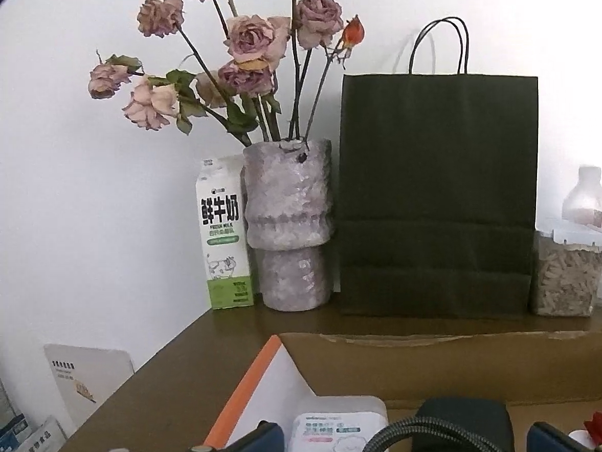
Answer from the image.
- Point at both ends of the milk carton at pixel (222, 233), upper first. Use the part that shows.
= (214, 158) and (234, 308)
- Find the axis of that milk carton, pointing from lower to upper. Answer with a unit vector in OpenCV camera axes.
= [-0.11, -0.99, -0.11]
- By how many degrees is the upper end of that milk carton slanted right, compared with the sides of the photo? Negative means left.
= -7
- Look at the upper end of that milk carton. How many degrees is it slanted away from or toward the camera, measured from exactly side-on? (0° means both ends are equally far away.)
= 6 deg toward
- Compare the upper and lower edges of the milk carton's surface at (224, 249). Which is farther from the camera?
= lower
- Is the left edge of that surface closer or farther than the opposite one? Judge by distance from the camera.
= farther
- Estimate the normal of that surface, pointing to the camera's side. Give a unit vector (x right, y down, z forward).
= [-0.08, 0.13, -0.99]
